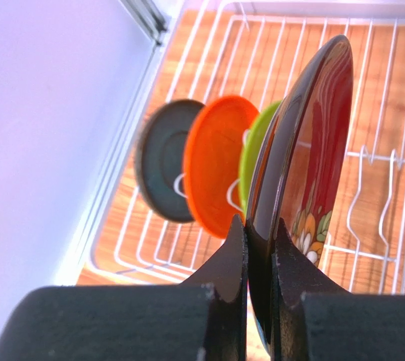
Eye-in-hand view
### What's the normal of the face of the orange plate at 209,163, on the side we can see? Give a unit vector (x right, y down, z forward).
[0.71, 0.09, -0.70]

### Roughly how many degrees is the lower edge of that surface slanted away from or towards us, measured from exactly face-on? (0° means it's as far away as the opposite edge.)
Away from us by 5 deg

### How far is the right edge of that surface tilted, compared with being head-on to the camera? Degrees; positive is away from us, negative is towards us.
46

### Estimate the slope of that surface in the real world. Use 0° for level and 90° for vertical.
73 deg

